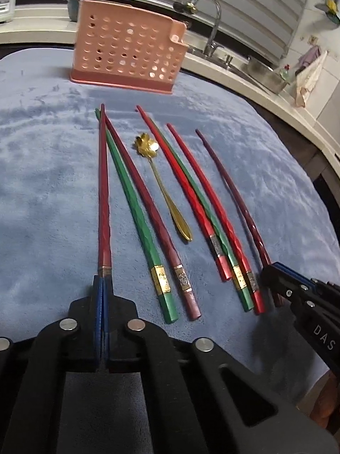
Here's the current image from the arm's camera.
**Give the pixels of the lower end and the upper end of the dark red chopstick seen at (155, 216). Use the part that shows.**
(196, 318) and (105, 118)

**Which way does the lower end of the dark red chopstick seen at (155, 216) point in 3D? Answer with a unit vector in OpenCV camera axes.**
x=0.40, y=0.84, z=-0.37

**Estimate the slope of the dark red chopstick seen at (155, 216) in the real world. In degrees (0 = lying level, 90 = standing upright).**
1°

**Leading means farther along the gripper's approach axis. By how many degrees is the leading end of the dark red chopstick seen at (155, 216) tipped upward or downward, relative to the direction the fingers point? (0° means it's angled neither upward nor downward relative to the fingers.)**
44° up

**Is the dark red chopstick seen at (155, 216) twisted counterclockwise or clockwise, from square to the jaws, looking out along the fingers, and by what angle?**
22° CCW

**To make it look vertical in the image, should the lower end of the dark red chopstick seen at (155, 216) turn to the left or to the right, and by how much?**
Turn it 25° left

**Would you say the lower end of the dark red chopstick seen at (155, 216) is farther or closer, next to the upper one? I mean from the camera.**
Closer

